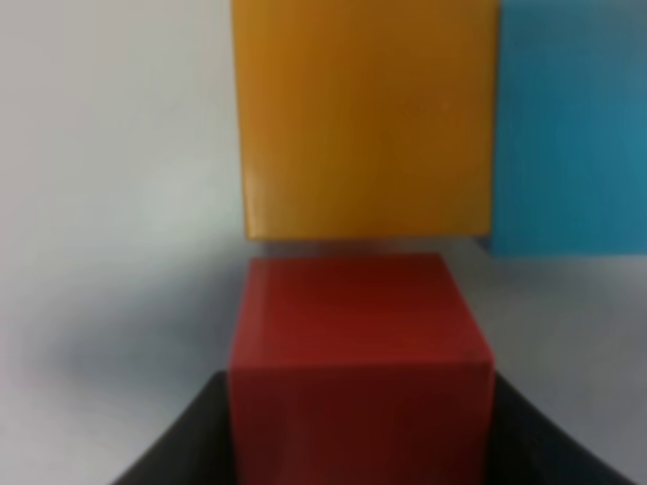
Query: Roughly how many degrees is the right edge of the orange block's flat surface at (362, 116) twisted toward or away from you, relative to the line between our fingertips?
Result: 0 degrees.
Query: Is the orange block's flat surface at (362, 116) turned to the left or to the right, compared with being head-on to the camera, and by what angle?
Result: 4 degrees right.
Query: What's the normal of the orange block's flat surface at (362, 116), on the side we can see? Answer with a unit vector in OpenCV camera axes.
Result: (0.01, 0.16, -0.99)
